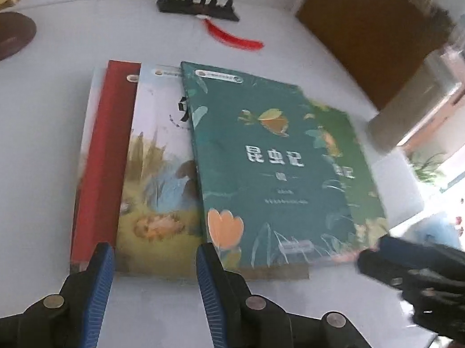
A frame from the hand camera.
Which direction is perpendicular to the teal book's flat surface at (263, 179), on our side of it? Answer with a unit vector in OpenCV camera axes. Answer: [0.40, -0.48, -0.78]
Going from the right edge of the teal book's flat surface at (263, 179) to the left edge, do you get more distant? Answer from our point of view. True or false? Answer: false
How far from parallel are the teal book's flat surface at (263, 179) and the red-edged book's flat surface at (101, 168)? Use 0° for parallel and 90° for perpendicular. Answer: 3 degrees
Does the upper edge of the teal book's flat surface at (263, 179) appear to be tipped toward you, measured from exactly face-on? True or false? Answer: false
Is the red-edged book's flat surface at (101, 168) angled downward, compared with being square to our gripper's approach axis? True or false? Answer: false
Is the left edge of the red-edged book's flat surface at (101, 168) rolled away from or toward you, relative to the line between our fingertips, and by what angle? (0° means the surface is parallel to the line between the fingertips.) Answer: toward by 5 degrees
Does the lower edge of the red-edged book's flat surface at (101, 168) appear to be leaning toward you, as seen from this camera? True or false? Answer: true
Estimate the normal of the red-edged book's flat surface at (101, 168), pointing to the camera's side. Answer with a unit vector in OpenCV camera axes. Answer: [0.35, -0.49, -0.79]
